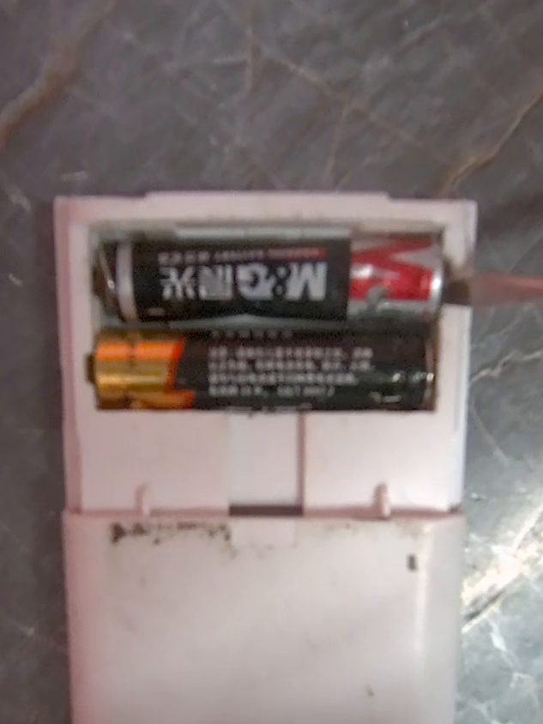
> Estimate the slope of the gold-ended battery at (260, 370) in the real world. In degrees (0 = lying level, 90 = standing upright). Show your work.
Ends: left (87, 374); right (434, 366)
Axis, right to left (right, down, forward): x=-1.00, y=0.02, z=-0.02
Up: x=0.04, y=-0.08, z=-1.00
Result: 1°
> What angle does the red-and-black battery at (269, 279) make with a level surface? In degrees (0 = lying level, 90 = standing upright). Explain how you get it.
Ends: left (96, 278); right (444, 281)
Axis, right to left (right, down, forward): x=-1.00, y=-0.01, z=0.00
Up: x=0.04, y=-0.08, z=-1.00
Result: 3°
